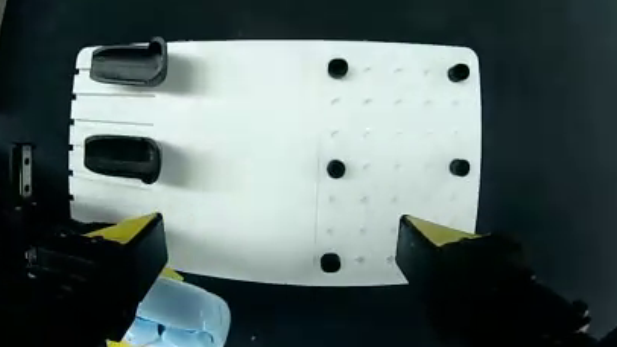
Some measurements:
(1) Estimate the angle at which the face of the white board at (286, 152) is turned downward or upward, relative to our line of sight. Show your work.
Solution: Normal (right, down, forward): [-0.02, 0.11, -0.99]
Result: 2 degrees down
